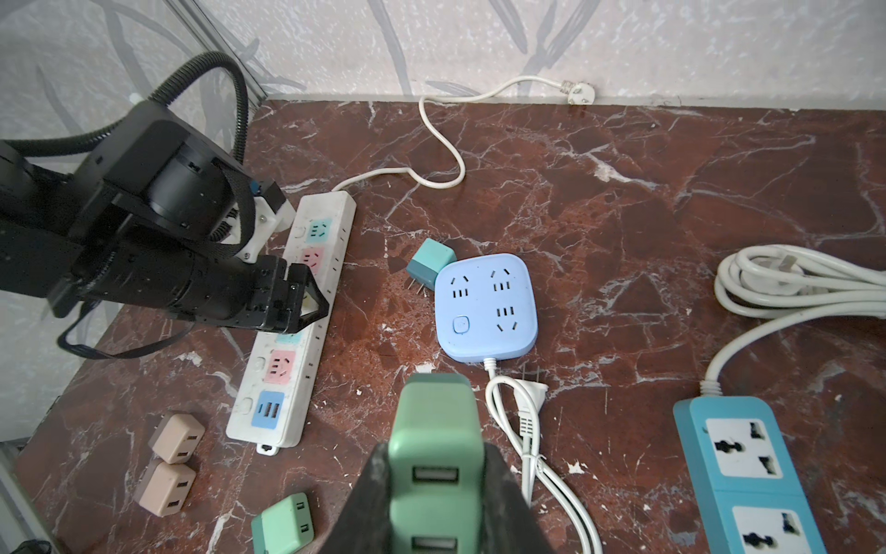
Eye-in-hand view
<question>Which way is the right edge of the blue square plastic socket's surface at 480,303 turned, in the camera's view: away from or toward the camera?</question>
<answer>toward the camera</answer>
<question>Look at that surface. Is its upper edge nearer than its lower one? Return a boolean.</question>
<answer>false</answer>
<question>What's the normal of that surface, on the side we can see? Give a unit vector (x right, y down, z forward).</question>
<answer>(-0.26, -0.42, -0.87)</answer>
